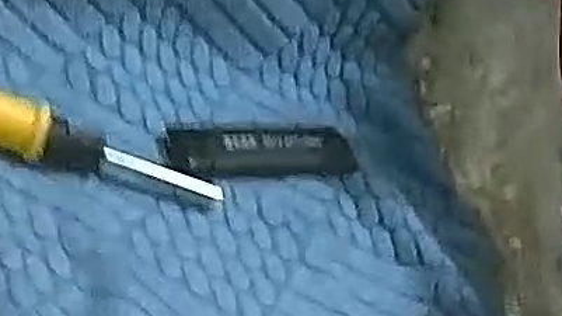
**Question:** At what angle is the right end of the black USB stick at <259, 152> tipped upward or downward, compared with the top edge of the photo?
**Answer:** 1° down

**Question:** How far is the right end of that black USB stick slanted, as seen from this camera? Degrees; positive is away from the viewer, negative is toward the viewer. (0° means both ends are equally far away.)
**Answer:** 36

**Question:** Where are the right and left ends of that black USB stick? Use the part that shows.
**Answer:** <358, 154> and <160, 151>

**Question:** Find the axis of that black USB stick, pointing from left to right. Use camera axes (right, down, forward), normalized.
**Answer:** x=0.80, y=0.01, z=0.59

